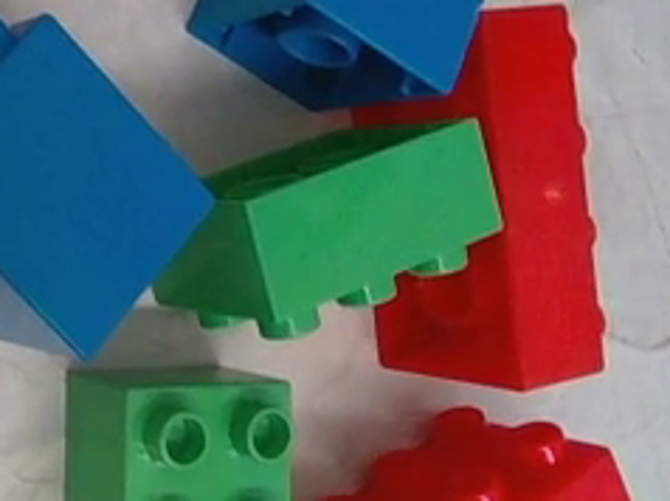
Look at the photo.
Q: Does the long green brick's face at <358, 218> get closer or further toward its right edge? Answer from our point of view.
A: Further.
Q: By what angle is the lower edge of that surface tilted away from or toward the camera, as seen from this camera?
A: 0 degrees.
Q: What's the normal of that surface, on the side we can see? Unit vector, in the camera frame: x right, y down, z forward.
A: [0.66, 0.03, -0.75]
